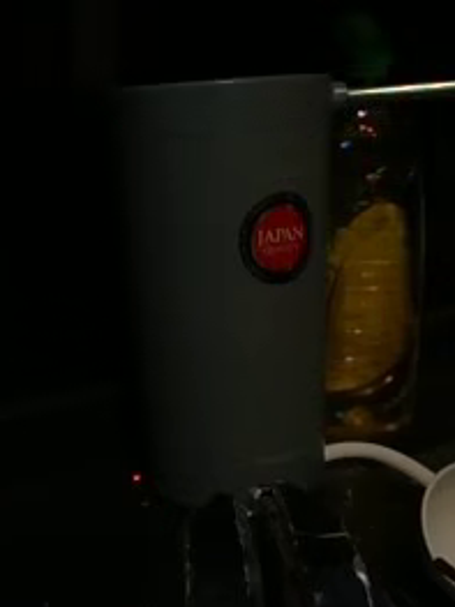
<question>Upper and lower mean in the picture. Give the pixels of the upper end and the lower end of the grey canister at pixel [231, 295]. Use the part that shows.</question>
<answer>[225, 81] and [237, 500]</answer>
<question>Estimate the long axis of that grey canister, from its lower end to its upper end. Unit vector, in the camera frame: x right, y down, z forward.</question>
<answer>x=-0.03, y=-0.97, z=-0.26</answer>
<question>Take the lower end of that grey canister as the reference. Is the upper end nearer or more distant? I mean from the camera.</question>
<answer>Nearer</answer>
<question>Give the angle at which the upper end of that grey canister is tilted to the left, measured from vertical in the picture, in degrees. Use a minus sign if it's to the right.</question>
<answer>2</answer>
